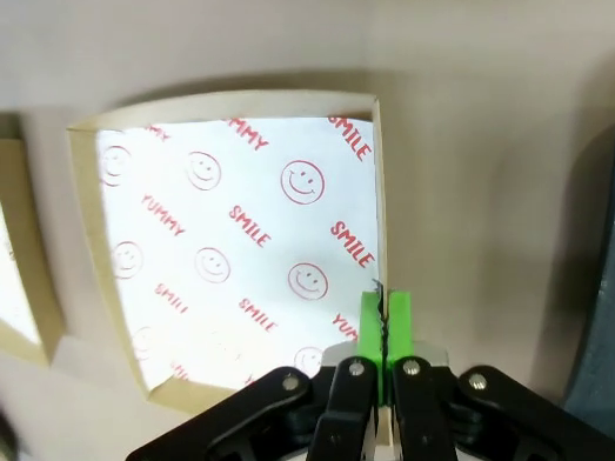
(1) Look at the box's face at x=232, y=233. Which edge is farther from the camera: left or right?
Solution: left
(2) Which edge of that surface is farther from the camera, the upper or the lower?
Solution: lower
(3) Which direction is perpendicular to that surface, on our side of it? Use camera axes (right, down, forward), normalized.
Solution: (-0.27, 0.36, -0.89)
